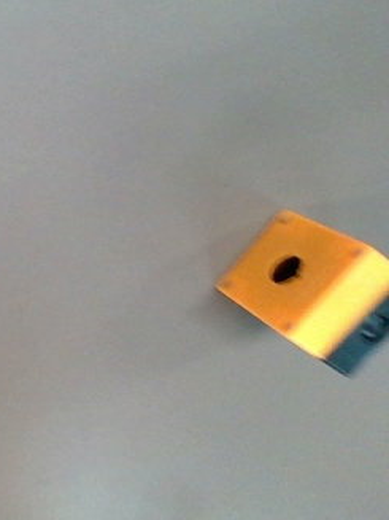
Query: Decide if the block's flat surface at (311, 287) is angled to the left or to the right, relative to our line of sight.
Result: To the left.
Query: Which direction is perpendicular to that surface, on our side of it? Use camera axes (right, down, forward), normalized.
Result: x=-0.61, y=-0.46, z=-0.64
